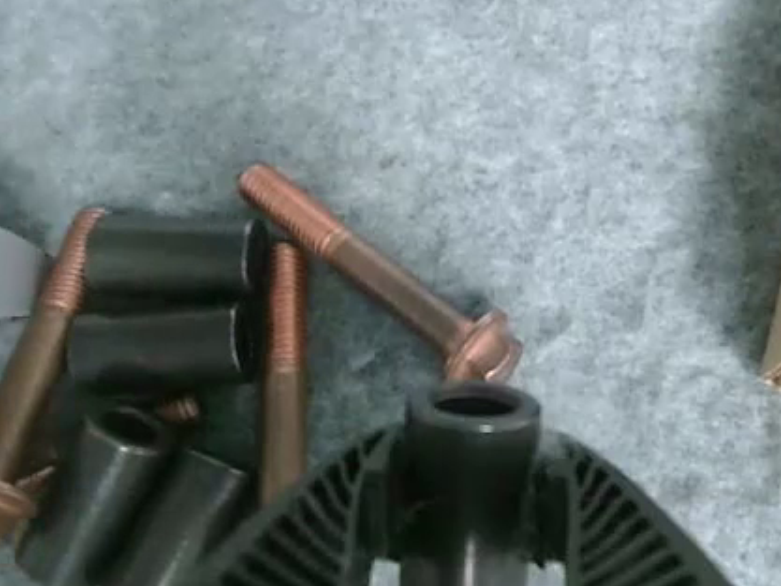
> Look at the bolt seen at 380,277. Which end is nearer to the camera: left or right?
Right.
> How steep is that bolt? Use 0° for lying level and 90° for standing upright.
5°.
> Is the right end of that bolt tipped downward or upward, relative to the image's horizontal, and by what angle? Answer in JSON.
{"direction": "down", "degrees": 37}
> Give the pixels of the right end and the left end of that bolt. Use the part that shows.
509,375 and 243,173
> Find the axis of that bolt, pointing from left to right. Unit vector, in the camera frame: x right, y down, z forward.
x=0.74, y=0.57, z=-0.37
